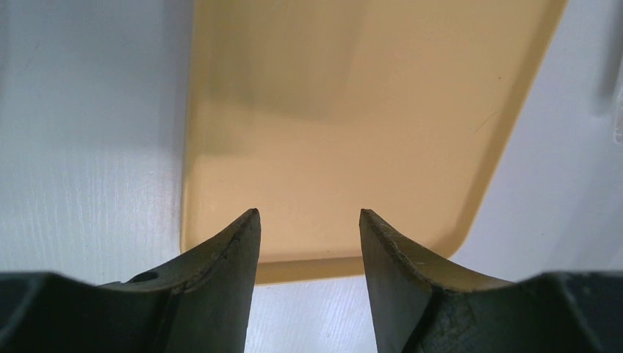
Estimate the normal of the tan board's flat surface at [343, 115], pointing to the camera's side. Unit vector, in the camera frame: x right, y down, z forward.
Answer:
x=0.34, y=0.40, z=-0.85
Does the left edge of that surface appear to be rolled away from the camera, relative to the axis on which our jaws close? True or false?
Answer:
false
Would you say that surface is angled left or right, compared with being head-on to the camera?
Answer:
right
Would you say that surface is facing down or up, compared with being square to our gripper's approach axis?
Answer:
up
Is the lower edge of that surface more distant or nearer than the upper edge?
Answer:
more distant
